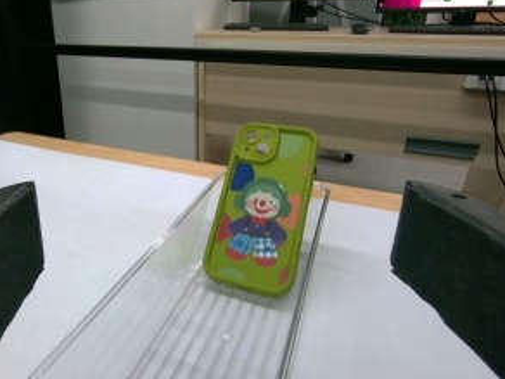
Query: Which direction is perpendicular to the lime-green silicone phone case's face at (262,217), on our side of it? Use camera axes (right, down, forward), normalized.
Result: (-0.15, -0.38, -0.91)
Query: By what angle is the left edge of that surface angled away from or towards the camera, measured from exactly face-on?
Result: away by 8 degrees
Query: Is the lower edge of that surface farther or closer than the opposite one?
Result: closer
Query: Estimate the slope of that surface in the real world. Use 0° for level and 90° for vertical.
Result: 44 degrees
